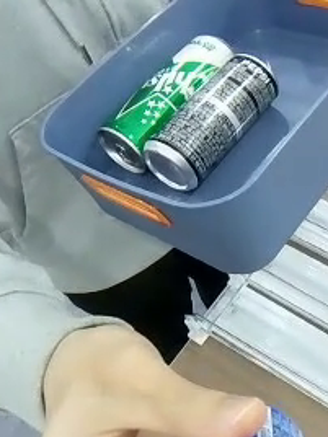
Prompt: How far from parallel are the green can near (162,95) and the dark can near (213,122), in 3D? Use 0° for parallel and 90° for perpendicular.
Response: 4°

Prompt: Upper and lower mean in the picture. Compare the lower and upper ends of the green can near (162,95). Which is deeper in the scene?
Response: The upper end

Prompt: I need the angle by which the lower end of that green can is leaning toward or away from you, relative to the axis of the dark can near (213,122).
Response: 4° away from me

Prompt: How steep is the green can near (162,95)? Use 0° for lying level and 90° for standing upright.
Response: 3°

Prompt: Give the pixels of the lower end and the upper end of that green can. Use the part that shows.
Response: (106,154) and (220,38)

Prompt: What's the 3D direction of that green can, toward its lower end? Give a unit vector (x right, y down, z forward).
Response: x=-0.63, y=0.75, z=-0.23

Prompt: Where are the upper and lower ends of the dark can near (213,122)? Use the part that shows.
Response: (268,67) and (159,178)

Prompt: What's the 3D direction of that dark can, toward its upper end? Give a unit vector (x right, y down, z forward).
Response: x=0.63, y=-0.72, z=0.29

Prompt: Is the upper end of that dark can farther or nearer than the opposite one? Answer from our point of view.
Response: Farther

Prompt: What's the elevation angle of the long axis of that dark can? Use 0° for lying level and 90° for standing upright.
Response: 1°

